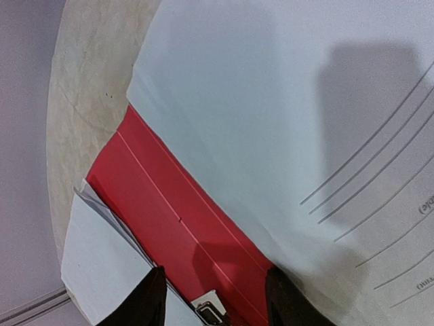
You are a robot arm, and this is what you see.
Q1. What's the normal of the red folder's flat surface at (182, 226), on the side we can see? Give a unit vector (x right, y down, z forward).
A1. x=-0.48, y=0.13, z=-0.87

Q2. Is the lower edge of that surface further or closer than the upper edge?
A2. Further

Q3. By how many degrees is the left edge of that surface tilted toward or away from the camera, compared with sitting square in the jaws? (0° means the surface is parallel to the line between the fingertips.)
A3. Away by 29 degrees

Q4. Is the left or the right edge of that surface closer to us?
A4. Right

